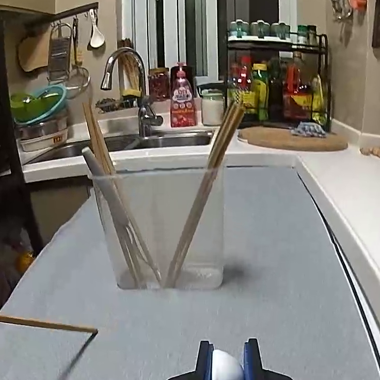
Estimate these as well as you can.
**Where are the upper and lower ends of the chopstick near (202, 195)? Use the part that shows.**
(238, 103) and (169, 288)

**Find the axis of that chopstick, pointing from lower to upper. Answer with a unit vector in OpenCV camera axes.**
x=0.29, y=-0.86, z=-0.43

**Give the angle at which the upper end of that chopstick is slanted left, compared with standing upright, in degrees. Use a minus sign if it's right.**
-21

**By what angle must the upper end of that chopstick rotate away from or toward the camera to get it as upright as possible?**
Turn it away from the camera by 7 deg.

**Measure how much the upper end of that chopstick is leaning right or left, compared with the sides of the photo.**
Right by 21 deg.

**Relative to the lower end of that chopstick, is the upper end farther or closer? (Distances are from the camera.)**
Closer.

